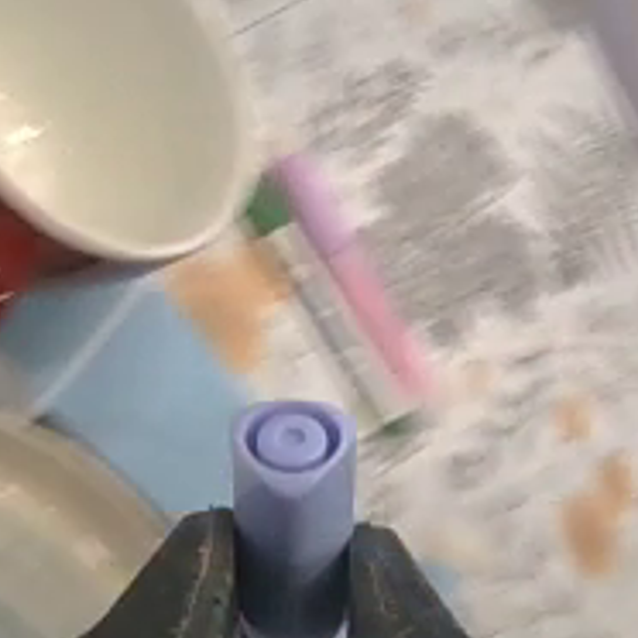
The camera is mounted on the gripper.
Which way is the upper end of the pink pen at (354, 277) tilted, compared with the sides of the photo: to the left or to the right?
To the left.
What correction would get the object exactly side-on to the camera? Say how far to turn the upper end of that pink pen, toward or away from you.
Turn it 16 degrees away from me.
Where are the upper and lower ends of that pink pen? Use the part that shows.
(284, 154) and (424, 399)
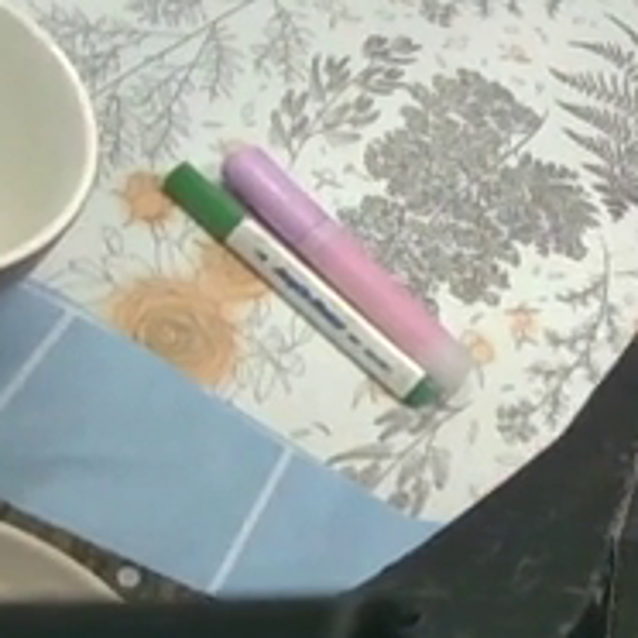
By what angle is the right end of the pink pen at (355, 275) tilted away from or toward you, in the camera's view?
0 degrees.
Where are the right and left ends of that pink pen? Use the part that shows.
(477, 389) and (228, 155)
